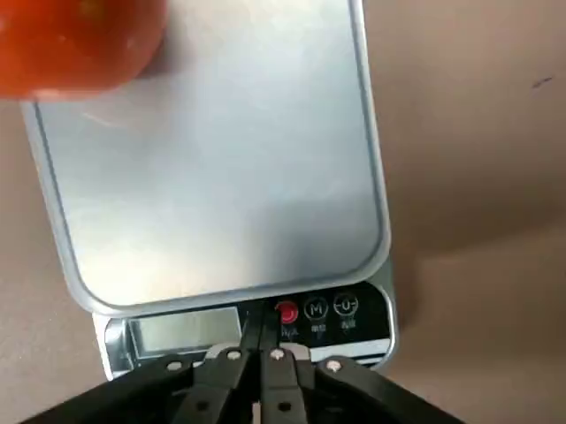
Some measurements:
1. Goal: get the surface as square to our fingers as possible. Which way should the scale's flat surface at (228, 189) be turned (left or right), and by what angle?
0 degrees
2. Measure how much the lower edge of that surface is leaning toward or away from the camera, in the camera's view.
away by 2 degrees
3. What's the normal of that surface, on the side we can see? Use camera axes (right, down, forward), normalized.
[-0.02, 0.10, -0.99]
